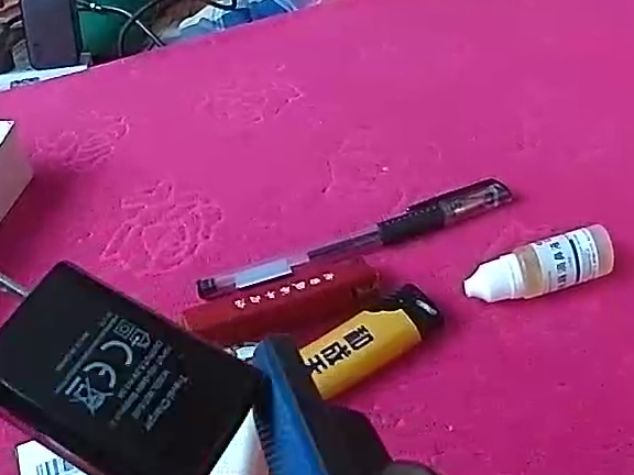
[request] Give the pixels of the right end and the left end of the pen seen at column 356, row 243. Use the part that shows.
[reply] column 510, row 187 and column 198, row 294
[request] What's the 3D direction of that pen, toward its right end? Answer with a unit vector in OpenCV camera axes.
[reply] [0.95, -0.31, 0.03]
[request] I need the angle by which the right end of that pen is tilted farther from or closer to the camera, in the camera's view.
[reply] Farther from the camera by 5°
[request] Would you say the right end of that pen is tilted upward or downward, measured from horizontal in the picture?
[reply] Upward
